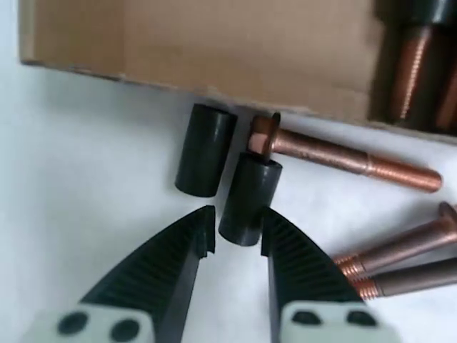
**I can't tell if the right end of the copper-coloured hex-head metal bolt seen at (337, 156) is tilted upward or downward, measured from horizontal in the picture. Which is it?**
Downward

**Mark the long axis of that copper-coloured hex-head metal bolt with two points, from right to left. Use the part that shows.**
(441, 185) and (249, 131)

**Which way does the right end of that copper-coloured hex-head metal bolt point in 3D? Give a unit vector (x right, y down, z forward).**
[0.96, 0.27, -0.02]

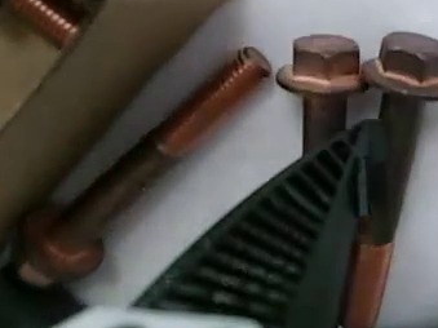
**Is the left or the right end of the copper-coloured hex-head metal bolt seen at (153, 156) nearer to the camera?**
The right end

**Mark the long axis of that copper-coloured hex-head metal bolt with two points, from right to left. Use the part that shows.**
(261, 54) and (24, 280)

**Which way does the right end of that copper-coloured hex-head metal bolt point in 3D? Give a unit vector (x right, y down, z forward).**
[0.65, -0.63, -0.42]

